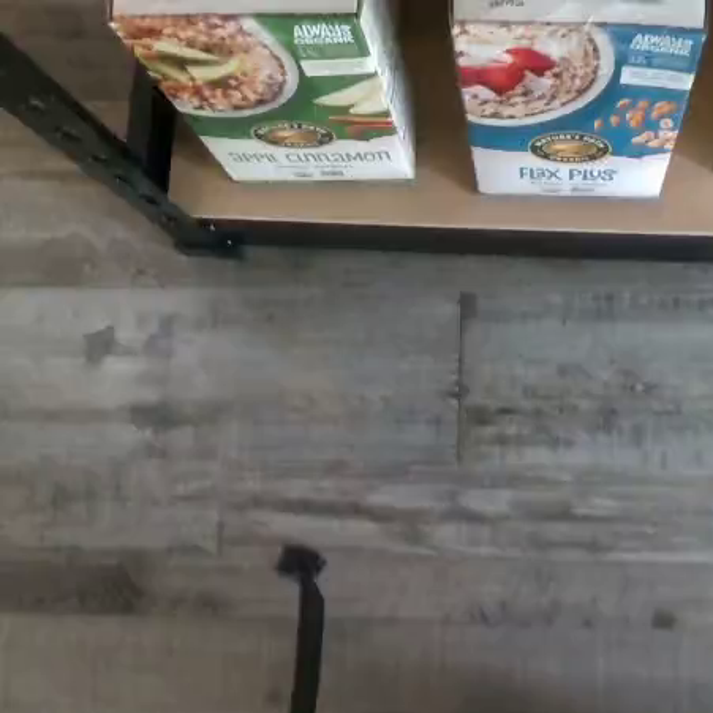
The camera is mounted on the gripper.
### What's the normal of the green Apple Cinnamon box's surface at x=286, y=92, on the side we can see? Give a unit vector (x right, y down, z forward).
(-0.02, 0.98, -0.22)

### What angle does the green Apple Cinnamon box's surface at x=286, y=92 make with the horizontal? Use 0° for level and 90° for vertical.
87 deg.

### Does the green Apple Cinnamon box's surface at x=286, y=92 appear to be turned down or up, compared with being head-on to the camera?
Down.

